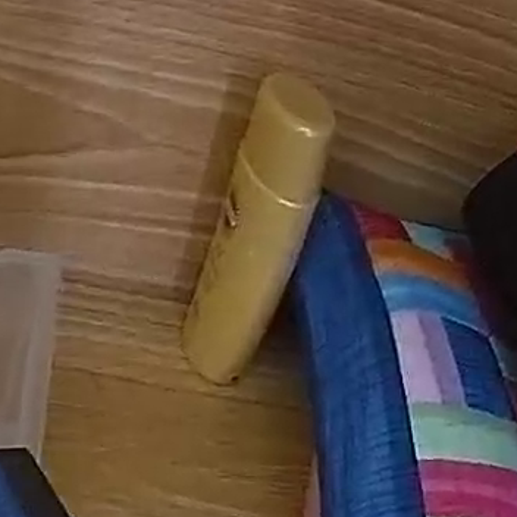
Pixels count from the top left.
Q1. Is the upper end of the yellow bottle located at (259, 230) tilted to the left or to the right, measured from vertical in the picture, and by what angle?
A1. right by 18°

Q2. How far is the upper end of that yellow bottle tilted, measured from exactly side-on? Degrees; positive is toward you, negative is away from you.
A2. 31

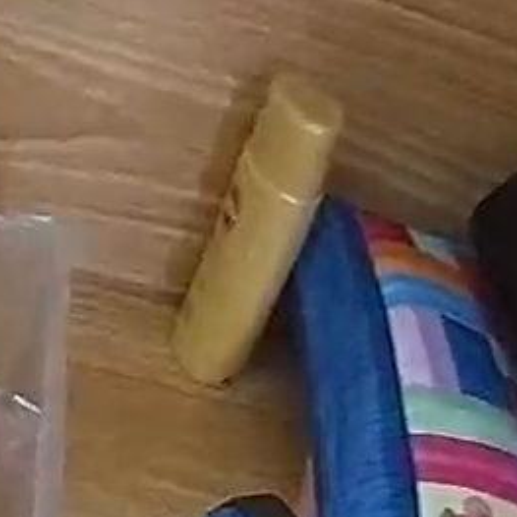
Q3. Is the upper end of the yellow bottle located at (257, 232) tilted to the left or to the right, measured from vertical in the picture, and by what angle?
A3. right by 21°

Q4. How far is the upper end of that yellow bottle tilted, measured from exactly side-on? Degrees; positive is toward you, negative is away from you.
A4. 28

